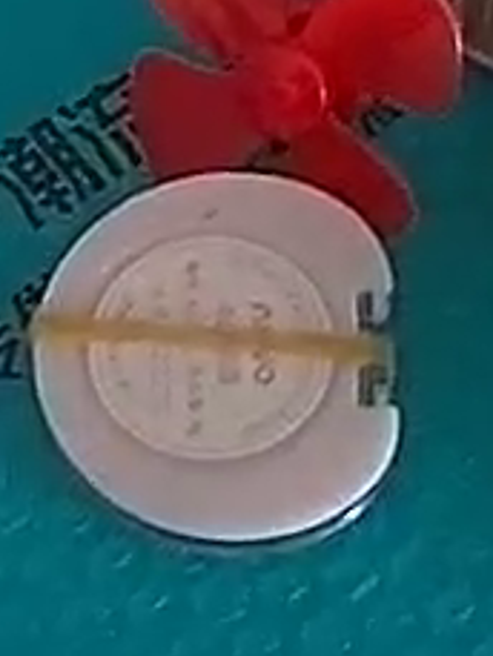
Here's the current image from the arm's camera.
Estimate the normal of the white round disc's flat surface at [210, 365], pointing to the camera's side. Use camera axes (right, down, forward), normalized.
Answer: x=0.03, y=-0.32, z=-0.95
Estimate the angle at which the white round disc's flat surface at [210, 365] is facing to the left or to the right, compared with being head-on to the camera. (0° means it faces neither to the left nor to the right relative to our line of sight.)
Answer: 1 deg right
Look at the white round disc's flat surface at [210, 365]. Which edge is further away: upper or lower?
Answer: upper
